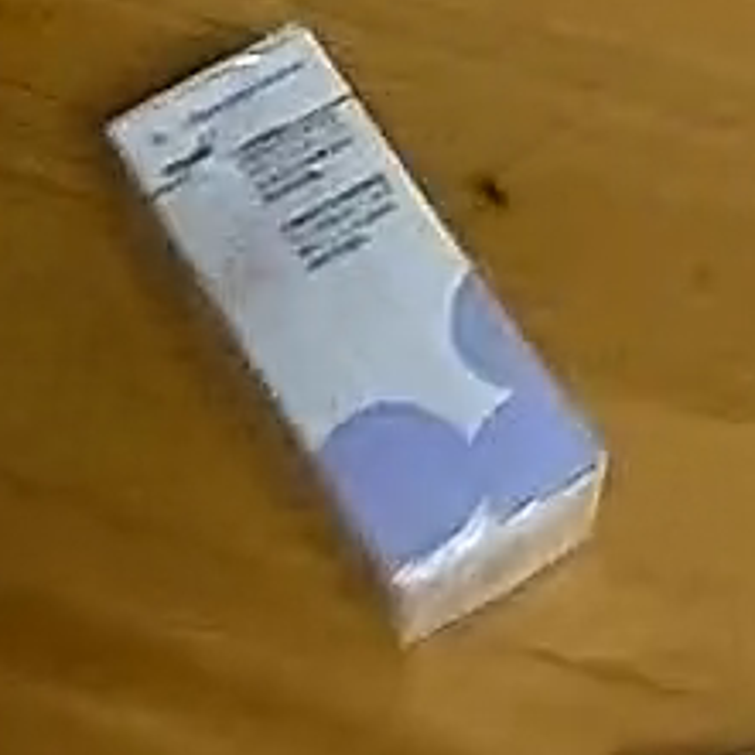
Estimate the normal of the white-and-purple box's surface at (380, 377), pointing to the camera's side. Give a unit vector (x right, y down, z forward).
(-0.03, -0.33, -0.95)
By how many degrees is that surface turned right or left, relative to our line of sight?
1 deg left
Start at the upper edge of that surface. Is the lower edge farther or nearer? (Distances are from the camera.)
nearer
